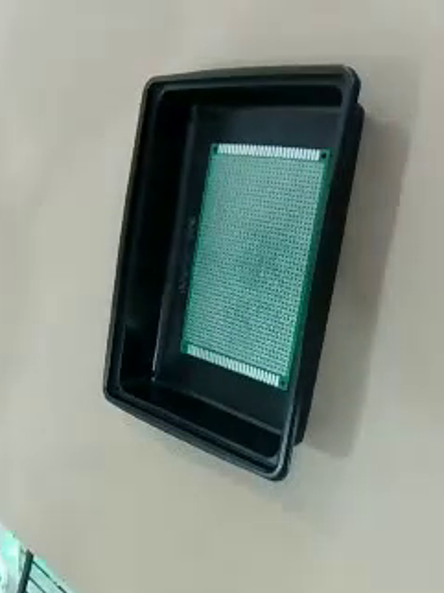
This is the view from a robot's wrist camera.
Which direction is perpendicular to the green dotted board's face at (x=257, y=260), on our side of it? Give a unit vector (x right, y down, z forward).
[-0.70, -0.02, -0.71]
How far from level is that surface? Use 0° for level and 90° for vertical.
1°.
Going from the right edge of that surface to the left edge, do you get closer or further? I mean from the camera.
Further.
